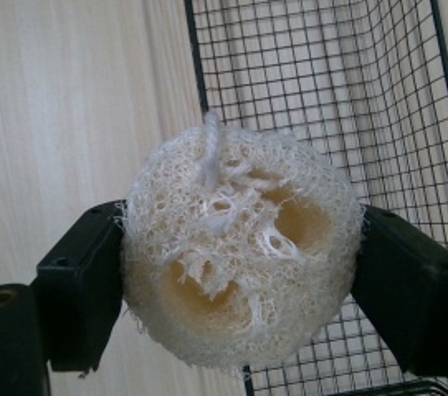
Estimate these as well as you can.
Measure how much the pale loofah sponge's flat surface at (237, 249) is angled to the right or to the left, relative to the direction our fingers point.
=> 0°
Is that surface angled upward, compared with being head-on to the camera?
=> no
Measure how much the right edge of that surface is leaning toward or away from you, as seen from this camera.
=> away by 6°
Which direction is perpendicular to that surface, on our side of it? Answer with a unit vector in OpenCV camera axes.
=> (0.07, 0.18, -0.98)
